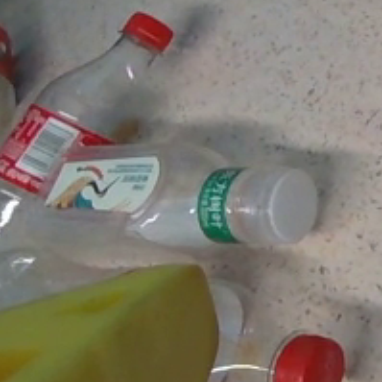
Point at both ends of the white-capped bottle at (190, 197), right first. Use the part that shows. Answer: (317, 215) and (49, 177)
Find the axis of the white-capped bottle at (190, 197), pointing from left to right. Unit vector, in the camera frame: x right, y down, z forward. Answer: (0.78, 0.15, -0.61)
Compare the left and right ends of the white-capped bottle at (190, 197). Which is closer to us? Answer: The right end
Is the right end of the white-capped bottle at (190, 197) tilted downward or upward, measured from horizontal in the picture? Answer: Downward
